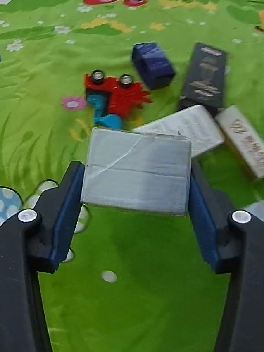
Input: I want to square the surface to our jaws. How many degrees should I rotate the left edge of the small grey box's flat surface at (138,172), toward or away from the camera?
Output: Turn it away from the camera by 7 degrees.
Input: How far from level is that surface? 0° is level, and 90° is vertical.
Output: 6 degrees.
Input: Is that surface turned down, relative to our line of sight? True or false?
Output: False.
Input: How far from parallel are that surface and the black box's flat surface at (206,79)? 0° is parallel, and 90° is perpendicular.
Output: 7 degrees.
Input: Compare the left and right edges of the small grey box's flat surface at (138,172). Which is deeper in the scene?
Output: The right edge.
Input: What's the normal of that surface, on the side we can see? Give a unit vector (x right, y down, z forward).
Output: (0.13, -0.19, -0.97)
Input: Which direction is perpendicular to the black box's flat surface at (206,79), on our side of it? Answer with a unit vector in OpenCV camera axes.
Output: (0.10, -0.30, -0.95)
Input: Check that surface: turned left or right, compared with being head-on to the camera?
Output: Right.
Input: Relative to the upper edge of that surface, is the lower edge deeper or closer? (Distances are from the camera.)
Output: Closer.
